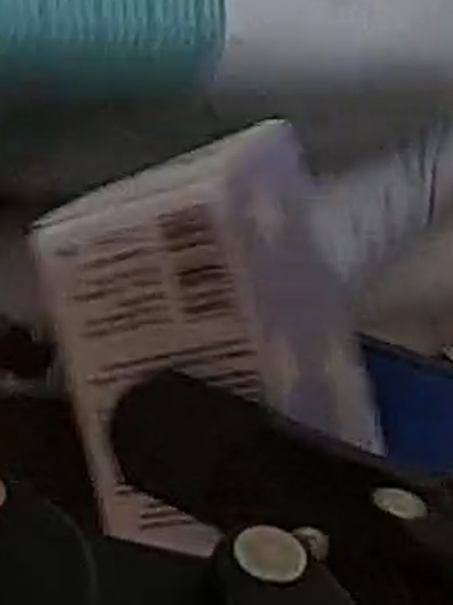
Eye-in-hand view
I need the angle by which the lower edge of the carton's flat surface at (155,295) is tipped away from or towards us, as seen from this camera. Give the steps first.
Normal (right, down, forward): (-0.32, 0.23, -0.92)
Result: 14° away
